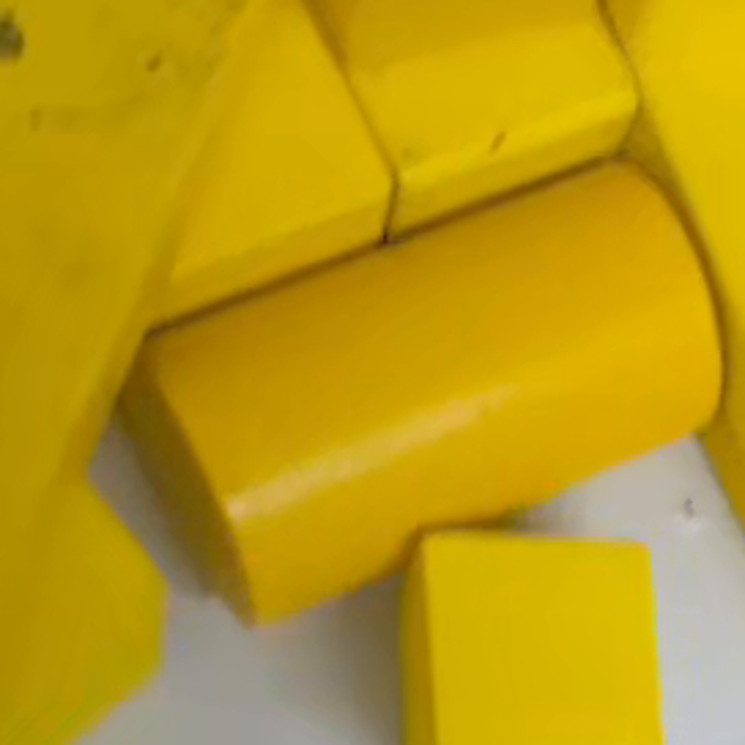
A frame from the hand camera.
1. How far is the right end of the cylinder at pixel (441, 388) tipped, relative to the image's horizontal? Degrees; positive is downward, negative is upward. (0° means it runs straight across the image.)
-27
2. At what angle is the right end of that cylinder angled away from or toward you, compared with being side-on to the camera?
18° away.
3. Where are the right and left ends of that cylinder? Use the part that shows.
(698, 259) and (178, 521)
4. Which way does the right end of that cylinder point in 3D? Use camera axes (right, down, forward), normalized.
x=0.86, y=-0.42, z=0.28
